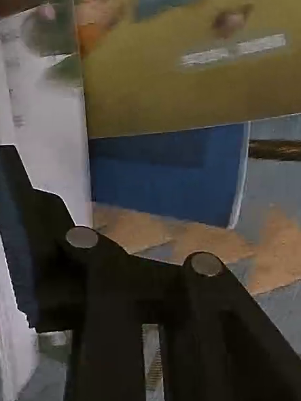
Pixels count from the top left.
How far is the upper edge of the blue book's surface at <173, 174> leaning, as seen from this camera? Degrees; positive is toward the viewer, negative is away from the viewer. 11
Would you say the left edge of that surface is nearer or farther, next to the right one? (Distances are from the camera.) farther
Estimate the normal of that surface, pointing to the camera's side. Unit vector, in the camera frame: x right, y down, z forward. (-0.42, 0.21, -0.88)
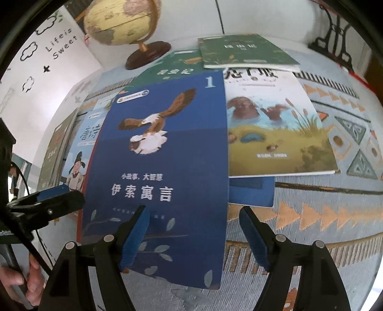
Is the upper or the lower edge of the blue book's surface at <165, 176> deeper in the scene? the upper edge
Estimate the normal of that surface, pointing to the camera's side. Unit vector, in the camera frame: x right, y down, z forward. (-0.23, -0.39, -0.89)
